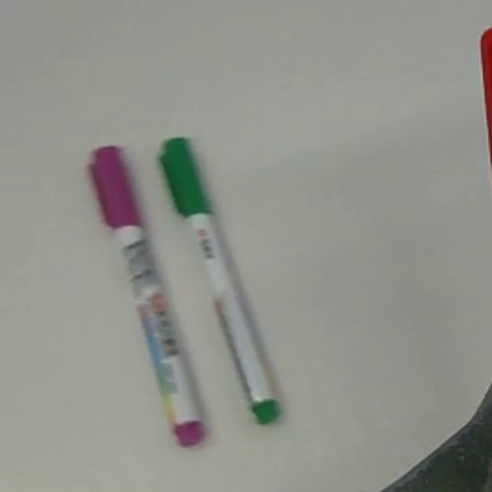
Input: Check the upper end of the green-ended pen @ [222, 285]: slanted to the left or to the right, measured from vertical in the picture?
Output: to the left
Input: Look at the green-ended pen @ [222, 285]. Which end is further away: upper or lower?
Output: the upper end
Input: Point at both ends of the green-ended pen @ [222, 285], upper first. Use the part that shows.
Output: [170, 139] and [273, 421]
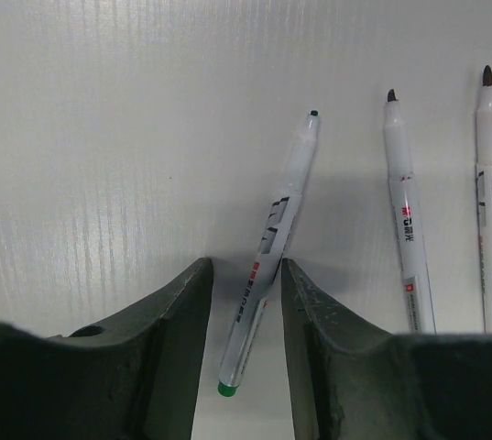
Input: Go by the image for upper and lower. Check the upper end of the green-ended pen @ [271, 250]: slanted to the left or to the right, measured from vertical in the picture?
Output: to the right
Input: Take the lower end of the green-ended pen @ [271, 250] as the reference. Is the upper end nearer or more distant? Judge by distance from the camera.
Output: nearer
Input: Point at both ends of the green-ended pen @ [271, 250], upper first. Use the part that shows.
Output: [317, 111] and [223, 395]
